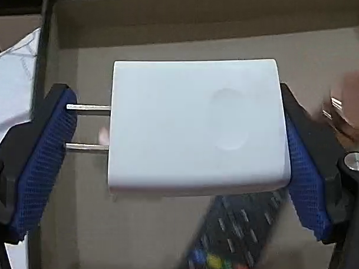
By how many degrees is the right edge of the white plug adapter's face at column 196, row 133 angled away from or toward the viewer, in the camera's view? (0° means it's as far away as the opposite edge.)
Away from the viewer by 3°

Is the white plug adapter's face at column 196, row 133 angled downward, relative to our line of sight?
No

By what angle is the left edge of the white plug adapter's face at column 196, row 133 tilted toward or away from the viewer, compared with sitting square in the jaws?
Away from the viewer by 2°

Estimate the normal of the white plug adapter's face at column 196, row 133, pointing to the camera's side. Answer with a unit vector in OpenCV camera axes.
(0.02, -0.30, -0.95)

